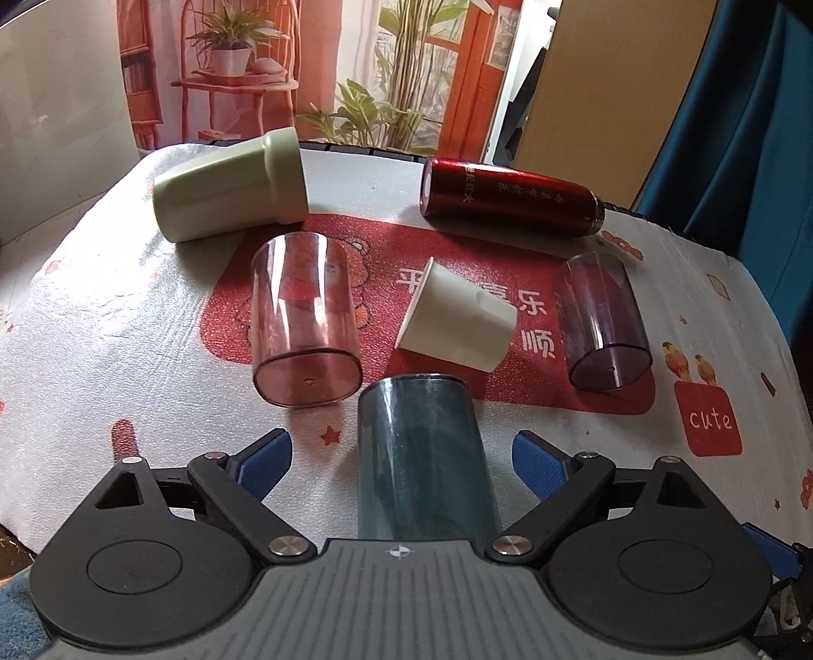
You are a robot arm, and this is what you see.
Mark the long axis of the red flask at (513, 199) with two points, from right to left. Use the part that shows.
(604, 219) and (420, 185)

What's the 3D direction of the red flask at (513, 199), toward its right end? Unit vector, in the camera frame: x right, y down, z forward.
[0.99, 0.05, 0.15]

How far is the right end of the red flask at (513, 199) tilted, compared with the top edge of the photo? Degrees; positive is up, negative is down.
-11

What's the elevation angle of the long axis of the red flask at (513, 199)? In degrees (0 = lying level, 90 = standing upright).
1 deg

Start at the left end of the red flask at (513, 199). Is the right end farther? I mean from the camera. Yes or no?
yes

